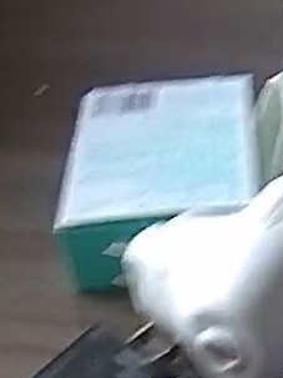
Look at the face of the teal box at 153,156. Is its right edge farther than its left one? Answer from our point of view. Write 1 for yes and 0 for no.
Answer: 0
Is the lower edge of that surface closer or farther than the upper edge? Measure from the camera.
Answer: Closer.
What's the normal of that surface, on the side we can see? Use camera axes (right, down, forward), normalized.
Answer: x=-0.16, y=-0.82, z=-0.55
